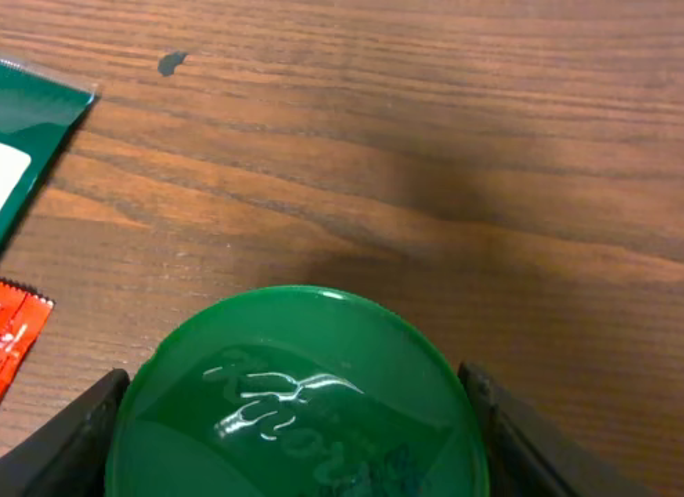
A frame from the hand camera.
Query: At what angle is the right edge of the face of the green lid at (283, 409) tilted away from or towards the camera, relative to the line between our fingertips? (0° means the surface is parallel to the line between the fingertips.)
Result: Towards by 1°.
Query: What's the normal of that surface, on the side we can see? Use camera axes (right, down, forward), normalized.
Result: x=0.10, y=-0.41, z=-0.91
